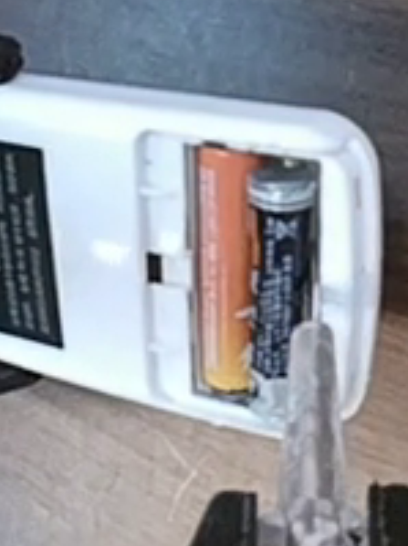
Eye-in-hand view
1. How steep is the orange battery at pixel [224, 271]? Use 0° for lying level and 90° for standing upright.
26°
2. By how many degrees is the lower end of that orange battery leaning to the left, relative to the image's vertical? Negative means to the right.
0
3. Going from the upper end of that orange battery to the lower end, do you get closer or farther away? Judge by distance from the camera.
farther away
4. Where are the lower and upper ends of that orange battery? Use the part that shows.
[225, 396] and [225, 146]
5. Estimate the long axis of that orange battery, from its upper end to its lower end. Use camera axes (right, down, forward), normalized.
[0.00, 0.89, 0.45]
